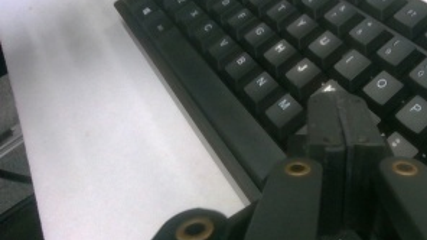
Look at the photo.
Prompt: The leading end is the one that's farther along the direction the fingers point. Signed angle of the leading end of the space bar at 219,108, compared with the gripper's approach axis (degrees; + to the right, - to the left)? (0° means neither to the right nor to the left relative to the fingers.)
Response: -42

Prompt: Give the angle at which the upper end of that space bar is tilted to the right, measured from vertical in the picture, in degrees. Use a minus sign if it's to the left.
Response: -38

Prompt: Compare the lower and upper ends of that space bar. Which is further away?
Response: The upper end.

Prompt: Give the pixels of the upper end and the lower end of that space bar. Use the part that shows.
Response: 161,34 and 274,176

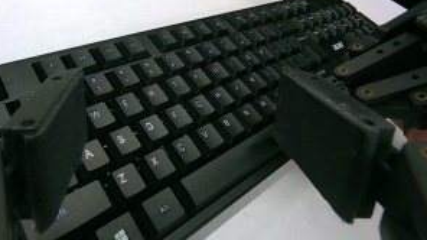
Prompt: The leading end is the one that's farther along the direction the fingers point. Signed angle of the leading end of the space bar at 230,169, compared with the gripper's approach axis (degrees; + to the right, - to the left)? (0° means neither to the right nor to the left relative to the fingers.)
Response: 52

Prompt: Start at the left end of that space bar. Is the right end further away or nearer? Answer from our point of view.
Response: Further away.

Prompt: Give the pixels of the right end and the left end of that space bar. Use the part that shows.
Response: 279,137 and 181,201

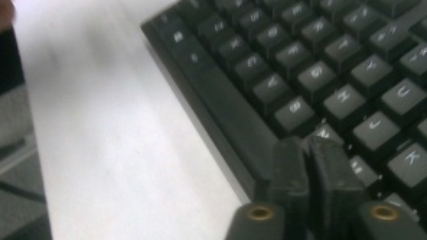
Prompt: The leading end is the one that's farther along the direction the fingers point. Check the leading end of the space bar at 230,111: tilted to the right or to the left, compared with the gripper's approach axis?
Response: To the left.

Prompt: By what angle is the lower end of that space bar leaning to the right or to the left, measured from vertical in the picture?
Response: To the right by 36°.

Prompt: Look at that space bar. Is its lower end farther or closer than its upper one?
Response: Closer.

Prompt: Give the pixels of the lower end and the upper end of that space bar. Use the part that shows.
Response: 276,173 and 182,44

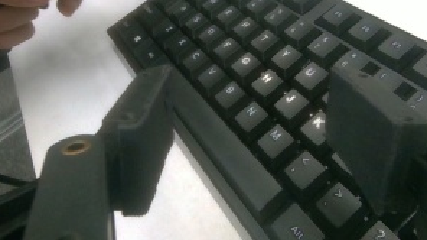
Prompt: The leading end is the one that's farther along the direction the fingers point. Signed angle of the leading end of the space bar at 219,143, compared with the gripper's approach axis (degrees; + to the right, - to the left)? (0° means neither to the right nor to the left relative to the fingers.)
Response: -36

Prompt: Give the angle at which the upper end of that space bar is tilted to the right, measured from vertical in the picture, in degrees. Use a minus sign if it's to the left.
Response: -40

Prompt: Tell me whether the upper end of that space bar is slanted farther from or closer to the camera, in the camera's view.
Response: Farther from the camera.

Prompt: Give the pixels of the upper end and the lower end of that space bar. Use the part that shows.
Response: 167,81 and 275,210

